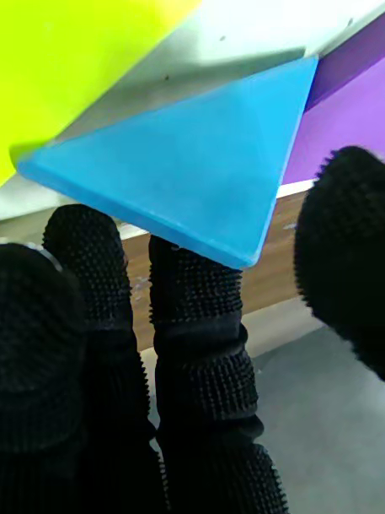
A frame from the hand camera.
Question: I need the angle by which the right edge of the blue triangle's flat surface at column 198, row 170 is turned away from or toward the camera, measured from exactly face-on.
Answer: Away by 30 degrees.

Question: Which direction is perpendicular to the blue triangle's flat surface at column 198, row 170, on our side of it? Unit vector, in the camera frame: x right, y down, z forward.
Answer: x=0.48, y=-0.01, z=-0.88

